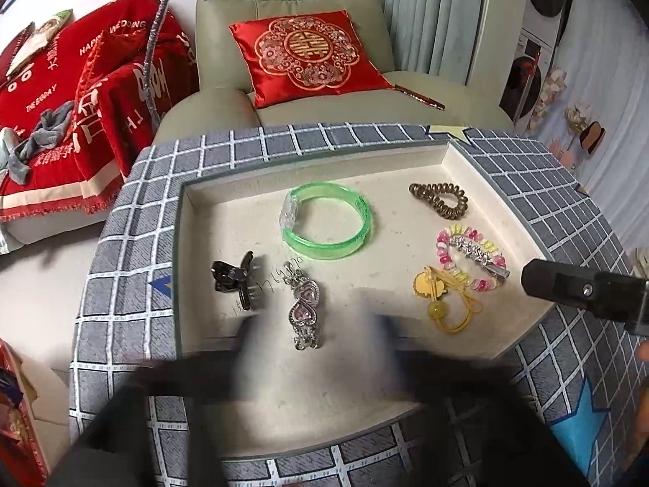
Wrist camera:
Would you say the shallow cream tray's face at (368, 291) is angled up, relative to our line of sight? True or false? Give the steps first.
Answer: Normal (right, down, forward): (0.05, -0.58, -0.81)
Result: True
